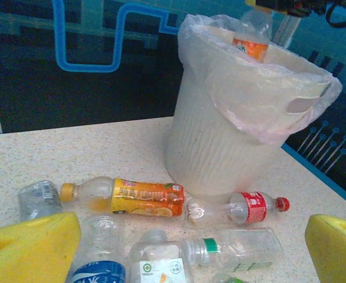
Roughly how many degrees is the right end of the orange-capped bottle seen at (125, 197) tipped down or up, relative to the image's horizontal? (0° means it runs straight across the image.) Down by 7 deg
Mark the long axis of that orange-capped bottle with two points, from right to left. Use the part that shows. (183, 203) and (61, 189)
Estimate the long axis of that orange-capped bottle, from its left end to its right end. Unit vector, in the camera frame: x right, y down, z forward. (0.98, 0.16, 0.11)
